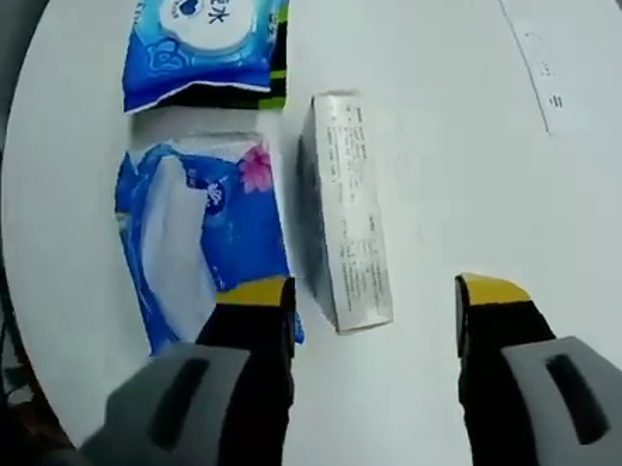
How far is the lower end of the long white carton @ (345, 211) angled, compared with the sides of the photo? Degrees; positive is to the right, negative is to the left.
8

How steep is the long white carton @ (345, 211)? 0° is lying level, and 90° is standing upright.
2 degrees.

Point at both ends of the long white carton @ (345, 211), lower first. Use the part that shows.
(363, 329) and (331, 92)

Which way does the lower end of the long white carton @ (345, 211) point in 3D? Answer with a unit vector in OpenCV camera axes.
x=0.11, y=0.99, z=-0.01

